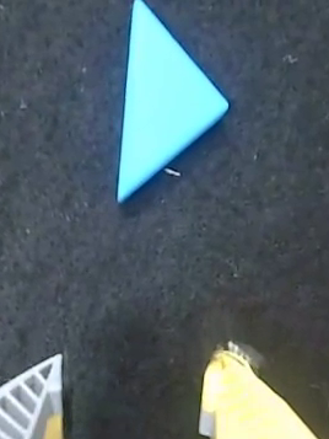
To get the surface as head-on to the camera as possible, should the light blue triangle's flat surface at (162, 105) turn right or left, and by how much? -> Turn it left by 5°.
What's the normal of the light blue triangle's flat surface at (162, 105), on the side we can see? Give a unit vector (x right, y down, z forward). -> x=0.09, y=-0.05, z=-0.99
